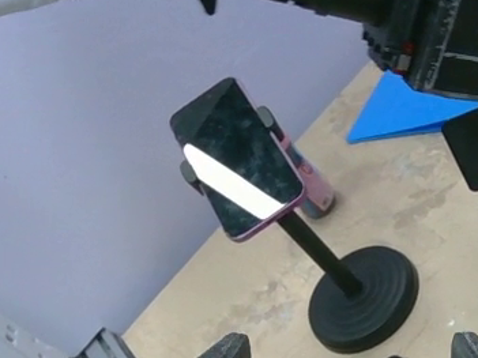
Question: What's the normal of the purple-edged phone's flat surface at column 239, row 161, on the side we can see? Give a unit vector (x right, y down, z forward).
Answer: (-0.44, -0.47, -0.77)

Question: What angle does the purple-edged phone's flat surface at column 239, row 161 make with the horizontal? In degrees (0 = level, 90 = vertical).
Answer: 24 degrees.

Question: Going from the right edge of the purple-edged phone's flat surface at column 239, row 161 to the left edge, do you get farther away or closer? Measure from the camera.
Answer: Farther away.

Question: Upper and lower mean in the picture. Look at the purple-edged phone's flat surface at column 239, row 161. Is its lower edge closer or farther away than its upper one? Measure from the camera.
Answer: Closer.

